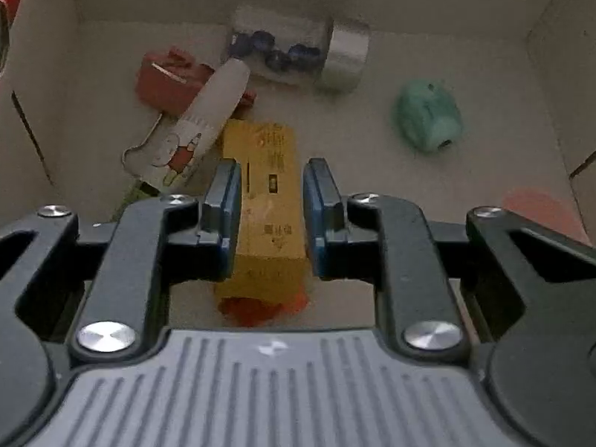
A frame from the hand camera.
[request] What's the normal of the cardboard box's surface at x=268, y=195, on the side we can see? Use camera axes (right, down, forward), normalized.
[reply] [0.19, -0.59, -0.78]
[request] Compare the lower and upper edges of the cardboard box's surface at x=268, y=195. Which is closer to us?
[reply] the lower edge
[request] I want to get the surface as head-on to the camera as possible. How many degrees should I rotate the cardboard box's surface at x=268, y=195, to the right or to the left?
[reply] turn it to the left by 11°
